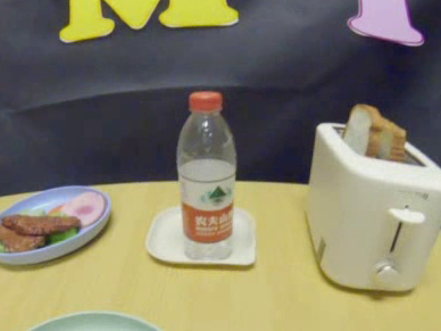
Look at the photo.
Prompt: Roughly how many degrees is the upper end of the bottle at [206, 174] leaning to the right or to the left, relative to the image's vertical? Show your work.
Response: Ends: upper [204, 91]; lower [208, 259]
Result: 1° left

